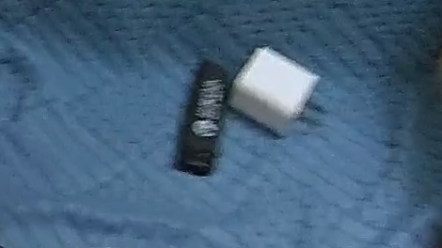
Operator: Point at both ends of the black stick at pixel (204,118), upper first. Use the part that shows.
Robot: (214,62) and (191,174)
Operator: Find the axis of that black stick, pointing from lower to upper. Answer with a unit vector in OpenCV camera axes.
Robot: [0.14, -0.76, 0.63]
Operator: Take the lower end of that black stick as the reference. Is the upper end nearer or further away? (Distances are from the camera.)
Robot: further away
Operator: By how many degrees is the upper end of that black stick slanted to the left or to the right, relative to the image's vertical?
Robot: 12° to the right
